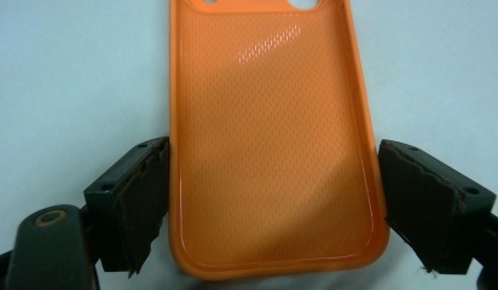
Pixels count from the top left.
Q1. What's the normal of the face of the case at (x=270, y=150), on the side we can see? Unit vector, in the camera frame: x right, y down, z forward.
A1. (0.01, -0.24, -0.97)

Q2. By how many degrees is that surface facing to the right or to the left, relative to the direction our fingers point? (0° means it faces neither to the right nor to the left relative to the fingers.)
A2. 1 deg to the right

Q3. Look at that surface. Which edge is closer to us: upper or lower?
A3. the lower edge

